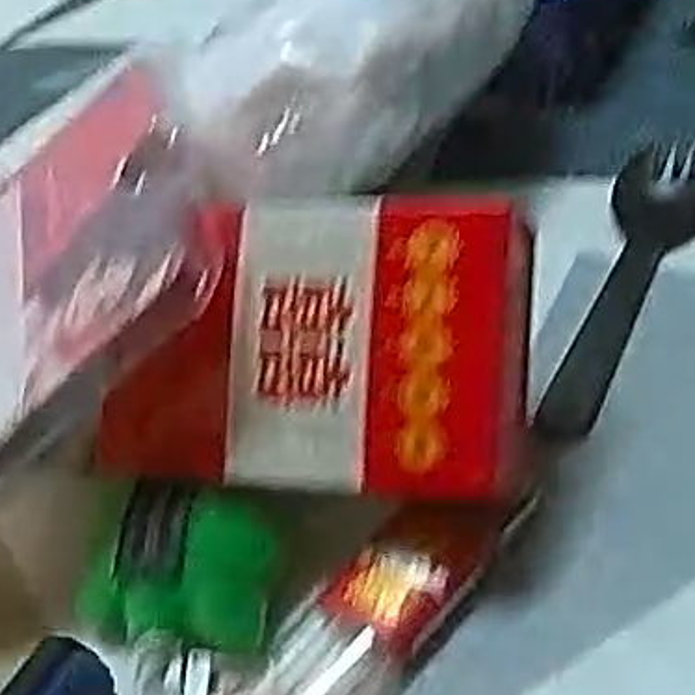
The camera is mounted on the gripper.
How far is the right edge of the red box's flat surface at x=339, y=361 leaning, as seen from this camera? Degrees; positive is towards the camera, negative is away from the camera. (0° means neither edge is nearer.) 23
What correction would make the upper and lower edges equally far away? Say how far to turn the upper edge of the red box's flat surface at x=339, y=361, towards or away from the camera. Turn it 7 degrees towards the camera
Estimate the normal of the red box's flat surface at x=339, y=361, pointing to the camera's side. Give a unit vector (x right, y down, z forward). [-0.38, -0.12, -0.92]
